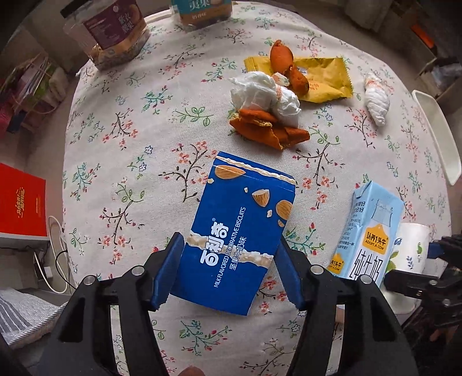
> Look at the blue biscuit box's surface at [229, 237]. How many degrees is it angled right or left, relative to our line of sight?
1 deg right
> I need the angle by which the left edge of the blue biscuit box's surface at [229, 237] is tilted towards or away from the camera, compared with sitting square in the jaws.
0 deg
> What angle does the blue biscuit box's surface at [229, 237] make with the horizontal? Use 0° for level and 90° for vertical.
7 deg
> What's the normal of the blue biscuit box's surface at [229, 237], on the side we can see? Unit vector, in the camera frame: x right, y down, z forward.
[0.03, -0.09, -1.00]
